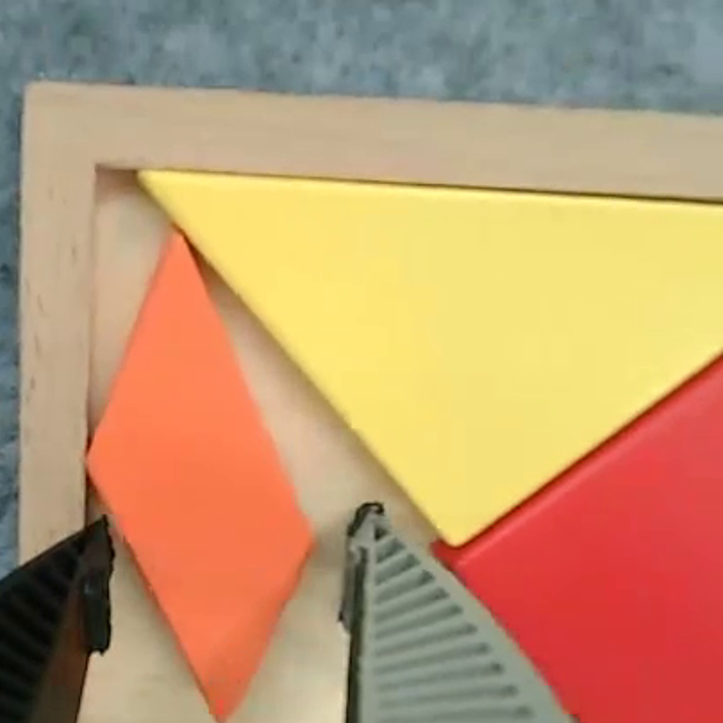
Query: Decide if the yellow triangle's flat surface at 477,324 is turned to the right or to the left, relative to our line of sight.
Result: Right.
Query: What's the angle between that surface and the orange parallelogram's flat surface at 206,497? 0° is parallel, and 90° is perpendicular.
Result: 5°.
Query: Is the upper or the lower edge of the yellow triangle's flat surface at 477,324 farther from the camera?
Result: Lower.
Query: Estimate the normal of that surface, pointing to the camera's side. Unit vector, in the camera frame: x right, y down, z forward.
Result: [0.23, 0.20, -0.95]
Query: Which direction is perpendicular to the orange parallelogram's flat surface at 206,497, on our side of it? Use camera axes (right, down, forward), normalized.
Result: [0.31, 0.20, -0.93]
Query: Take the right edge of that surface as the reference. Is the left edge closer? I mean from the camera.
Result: Yep.
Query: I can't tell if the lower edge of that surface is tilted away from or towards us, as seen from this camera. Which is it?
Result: Away.
